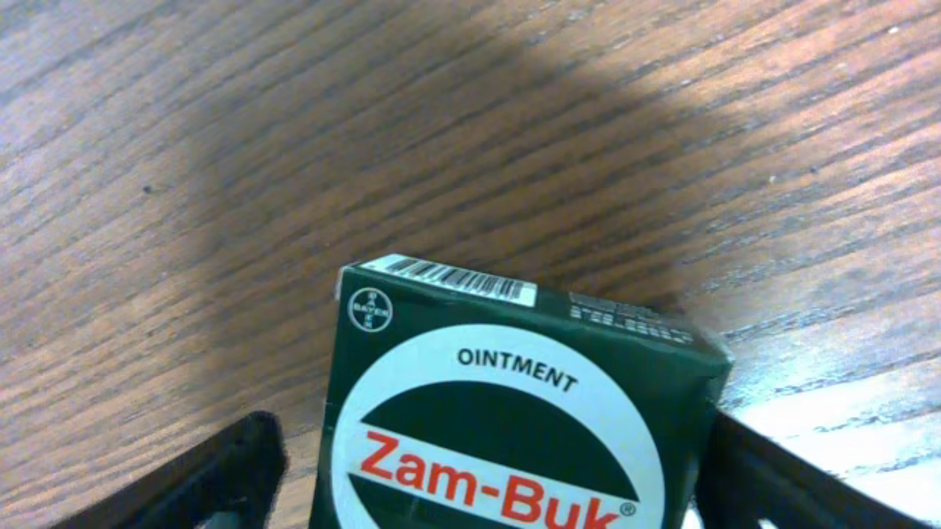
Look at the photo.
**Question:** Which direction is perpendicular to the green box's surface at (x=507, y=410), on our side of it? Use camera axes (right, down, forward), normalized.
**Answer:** x=-0.18, y=0.10, z=-0.98

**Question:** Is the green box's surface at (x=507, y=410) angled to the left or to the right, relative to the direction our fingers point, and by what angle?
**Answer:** To the left by 11°

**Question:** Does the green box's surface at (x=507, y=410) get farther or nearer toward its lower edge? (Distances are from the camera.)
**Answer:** Farther

